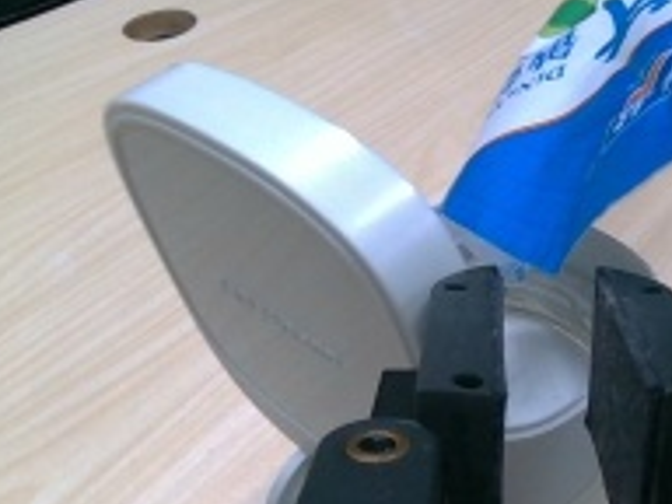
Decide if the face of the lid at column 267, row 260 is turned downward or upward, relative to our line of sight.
downward
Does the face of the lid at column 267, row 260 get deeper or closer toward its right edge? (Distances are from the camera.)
closer
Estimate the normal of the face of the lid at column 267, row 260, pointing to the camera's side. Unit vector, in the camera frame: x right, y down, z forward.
[-0.72, 0.55, -0.43]
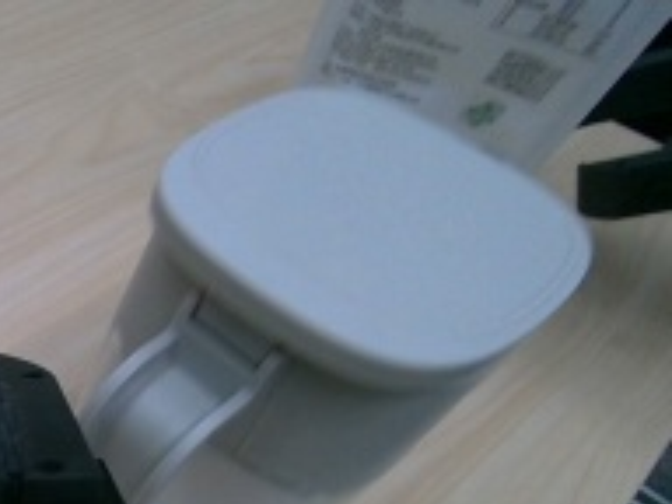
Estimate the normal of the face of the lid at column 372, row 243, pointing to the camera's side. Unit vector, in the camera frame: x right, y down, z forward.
[0.43, -0.71, -0.56]
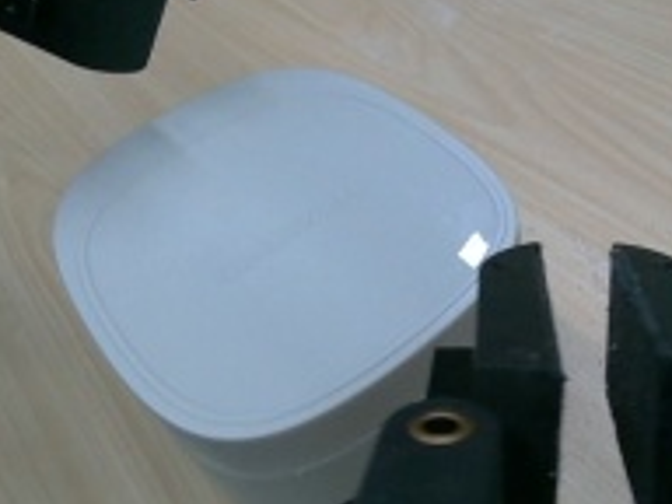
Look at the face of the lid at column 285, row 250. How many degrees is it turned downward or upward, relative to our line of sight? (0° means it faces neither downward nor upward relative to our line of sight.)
upward by 43°
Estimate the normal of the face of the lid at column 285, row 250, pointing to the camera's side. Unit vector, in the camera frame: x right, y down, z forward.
[-0.25, -0.64, -0.72]
